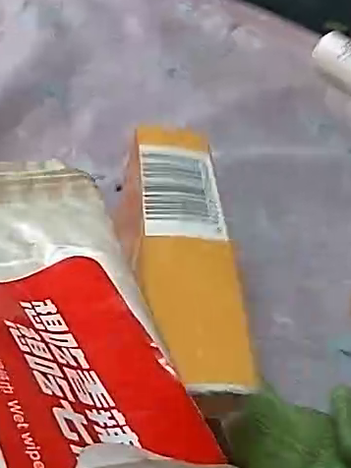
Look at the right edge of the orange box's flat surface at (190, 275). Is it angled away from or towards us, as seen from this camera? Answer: Away from us
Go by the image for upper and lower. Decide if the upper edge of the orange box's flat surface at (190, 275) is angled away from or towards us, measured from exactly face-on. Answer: Away from us
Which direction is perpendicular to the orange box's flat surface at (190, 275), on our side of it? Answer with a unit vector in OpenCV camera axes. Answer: (0.24, -0.71, -0.67)
